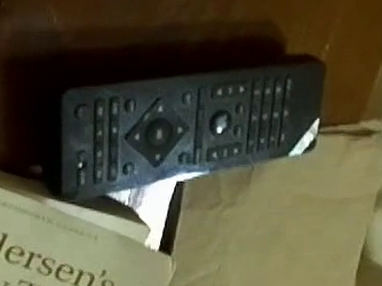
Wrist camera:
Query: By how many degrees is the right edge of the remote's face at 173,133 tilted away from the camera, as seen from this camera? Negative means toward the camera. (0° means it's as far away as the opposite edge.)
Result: 39
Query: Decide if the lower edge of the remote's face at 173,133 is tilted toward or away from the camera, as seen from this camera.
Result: Away from the camera.
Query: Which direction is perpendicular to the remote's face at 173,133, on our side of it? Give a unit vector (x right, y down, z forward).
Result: (0.61, 0.30, -0.73)
